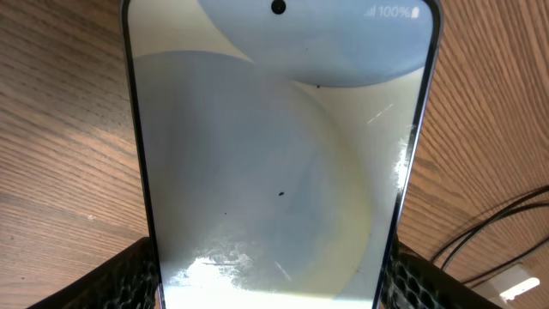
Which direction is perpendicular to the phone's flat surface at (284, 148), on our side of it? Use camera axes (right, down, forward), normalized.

x=0.00, y=0.35, z=-0.93

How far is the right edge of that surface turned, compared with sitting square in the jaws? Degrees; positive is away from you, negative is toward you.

0

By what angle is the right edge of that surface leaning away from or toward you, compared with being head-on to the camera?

2° away

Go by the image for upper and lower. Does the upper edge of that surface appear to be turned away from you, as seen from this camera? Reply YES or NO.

NO

